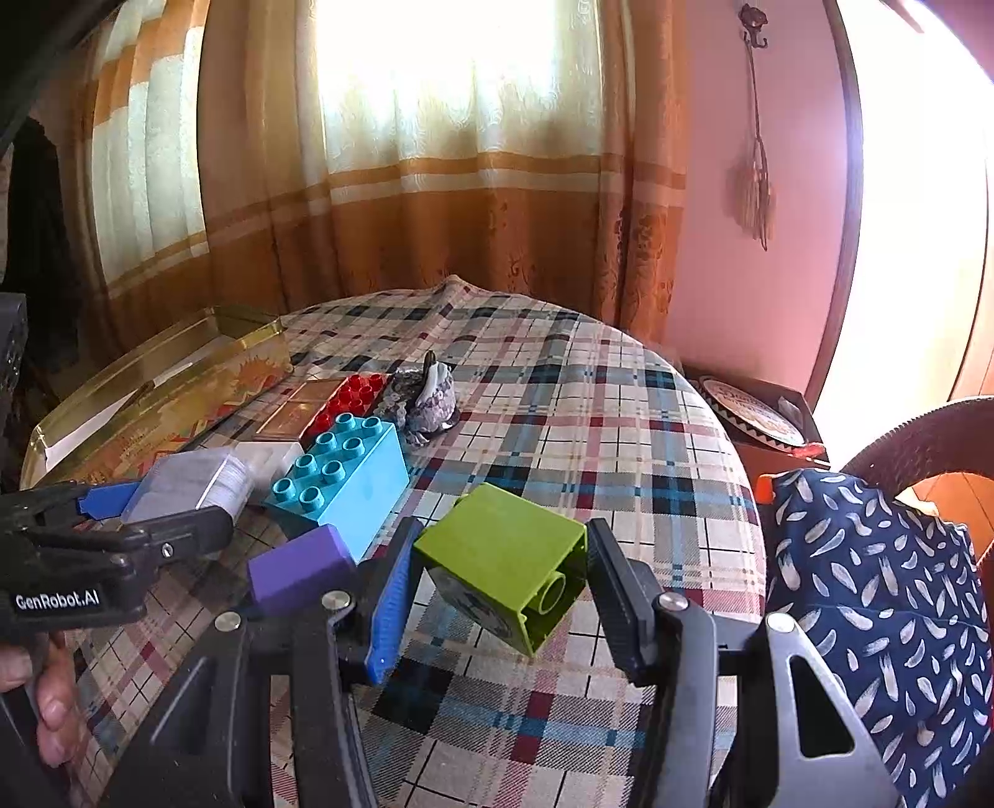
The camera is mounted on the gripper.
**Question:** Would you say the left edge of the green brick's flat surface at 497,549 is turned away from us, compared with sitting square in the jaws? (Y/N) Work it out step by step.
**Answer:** Normal (right, down, forward): (-0.17, -0.84, -0.52)
Line between the fingertips: (1.00, 0.00, -0.01)
Result: Y

